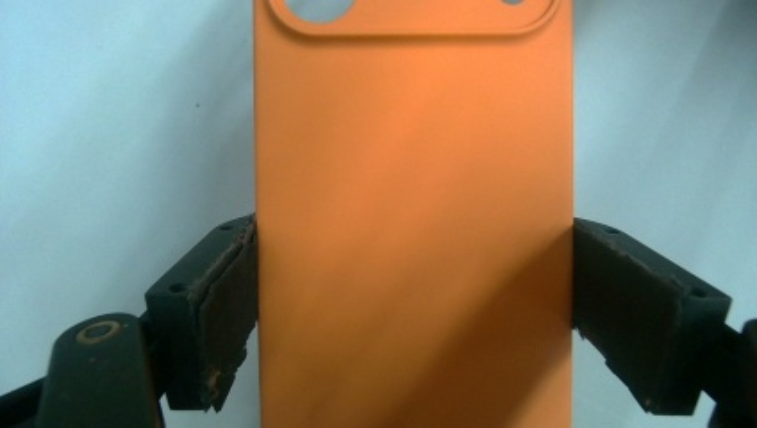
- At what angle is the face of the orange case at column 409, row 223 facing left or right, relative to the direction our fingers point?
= Right by 2°
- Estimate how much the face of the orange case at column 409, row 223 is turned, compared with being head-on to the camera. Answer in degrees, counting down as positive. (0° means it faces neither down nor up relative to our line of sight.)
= 3
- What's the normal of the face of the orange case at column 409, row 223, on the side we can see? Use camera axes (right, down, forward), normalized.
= [0.03, 0.03, -1.00]
